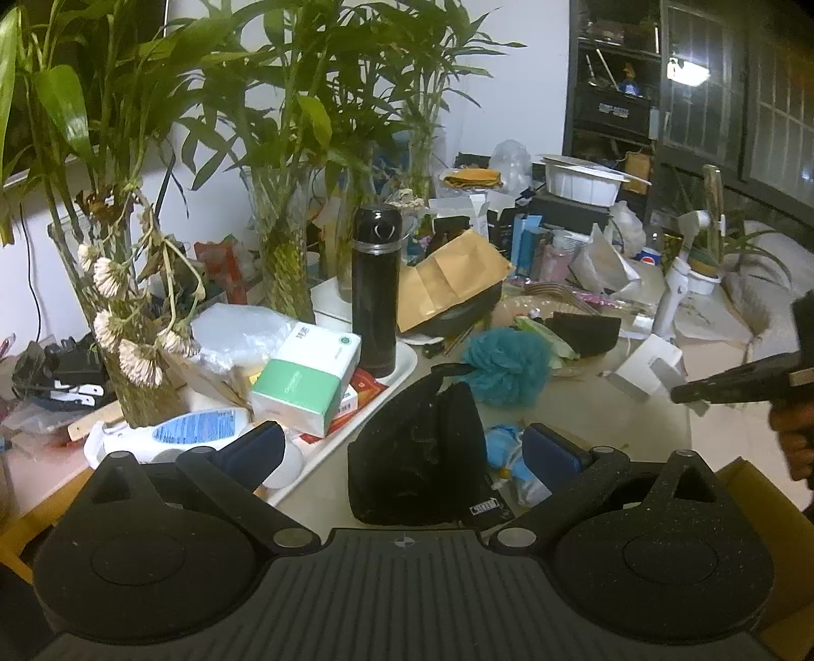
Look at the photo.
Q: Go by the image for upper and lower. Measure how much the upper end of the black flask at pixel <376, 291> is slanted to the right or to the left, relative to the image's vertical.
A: 0 deg
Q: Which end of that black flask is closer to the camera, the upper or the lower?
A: upper
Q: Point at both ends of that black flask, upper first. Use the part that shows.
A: <376, 205> and <377, 377>
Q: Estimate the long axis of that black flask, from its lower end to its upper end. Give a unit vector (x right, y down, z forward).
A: (0.03, -0.87, -0.50)
